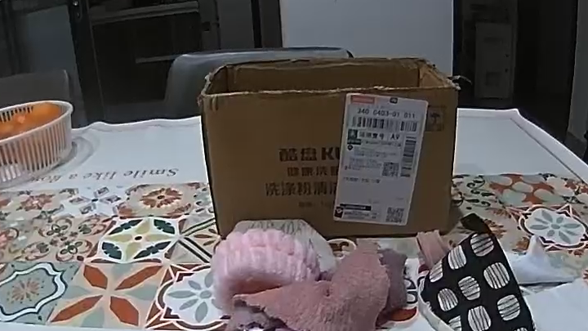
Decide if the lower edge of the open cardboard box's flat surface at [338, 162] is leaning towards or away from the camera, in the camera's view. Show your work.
Normal (right, down, forward): x=-0.01, y=0.40, z=-0.92
Result: Away from the camera.

